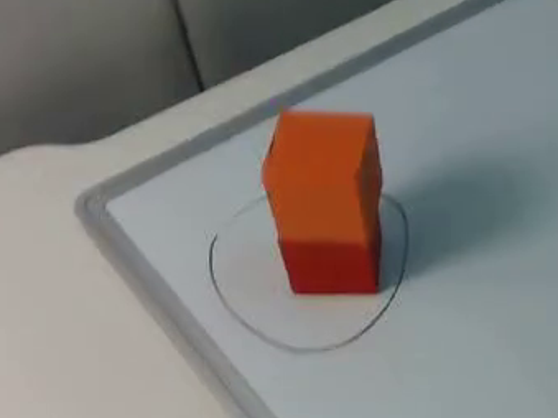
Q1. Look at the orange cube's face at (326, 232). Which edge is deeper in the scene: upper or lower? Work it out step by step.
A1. Normal (right, down, forward): [-0.15, 0.76, -0.64]
Result: Lower

